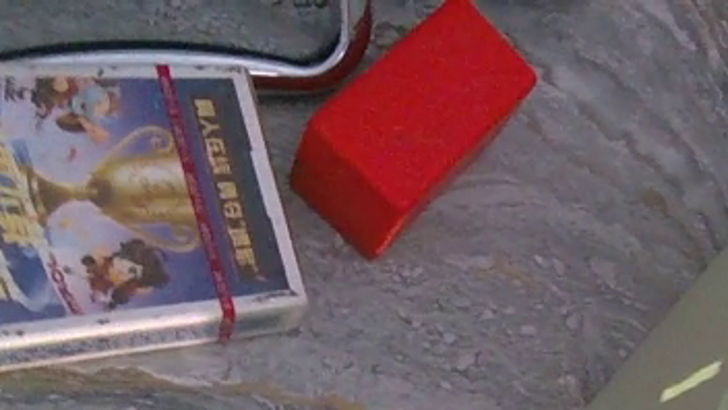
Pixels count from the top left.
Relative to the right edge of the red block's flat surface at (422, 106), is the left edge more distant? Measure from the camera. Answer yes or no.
no
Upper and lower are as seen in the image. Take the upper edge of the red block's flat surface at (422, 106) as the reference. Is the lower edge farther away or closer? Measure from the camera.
closer
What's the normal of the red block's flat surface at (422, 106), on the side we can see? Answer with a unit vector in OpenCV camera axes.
x=0.27, y=-0.44, z=-0.86
